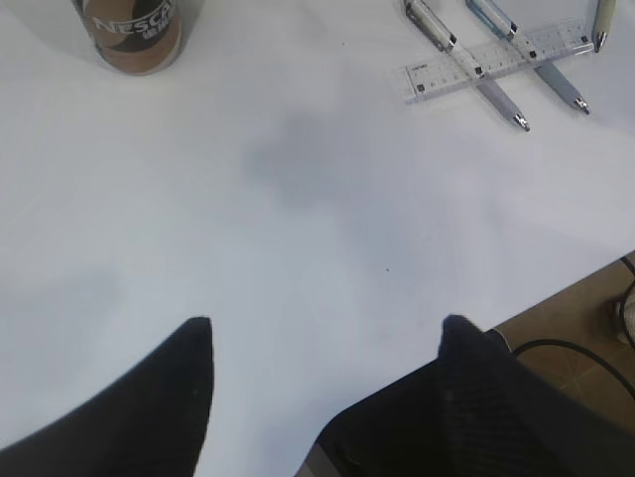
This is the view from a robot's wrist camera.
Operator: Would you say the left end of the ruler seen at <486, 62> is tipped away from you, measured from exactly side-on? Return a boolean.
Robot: false
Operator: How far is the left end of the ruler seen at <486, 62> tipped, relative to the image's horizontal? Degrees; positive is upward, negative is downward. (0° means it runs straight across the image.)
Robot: -17
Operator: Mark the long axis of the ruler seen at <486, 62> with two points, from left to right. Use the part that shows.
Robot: <396, 89> and <591, 31>
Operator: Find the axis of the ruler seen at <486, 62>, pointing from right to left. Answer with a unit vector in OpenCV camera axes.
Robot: (-0.92, 0.33, -0.21)
